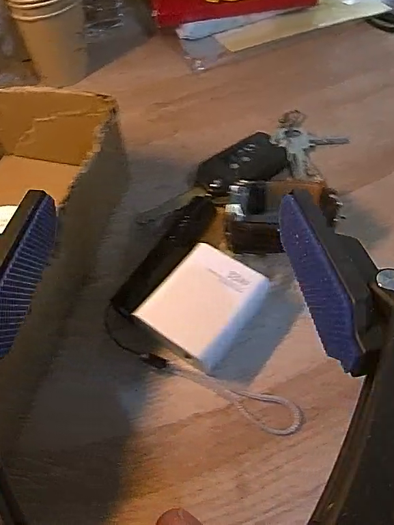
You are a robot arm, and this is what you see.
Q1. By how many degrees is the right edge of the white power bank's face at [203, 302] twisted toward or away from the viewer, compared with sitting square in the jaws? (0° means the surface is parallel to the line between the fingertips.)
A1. 8 degrees toward the viewer

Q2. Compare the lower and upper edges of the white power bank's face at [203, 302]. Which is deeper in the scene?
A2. the upper edge

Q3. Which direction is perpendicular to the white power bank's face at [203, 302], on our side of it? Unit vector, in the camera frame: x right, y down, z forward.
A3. [-0.08, -0.49, -0.87]

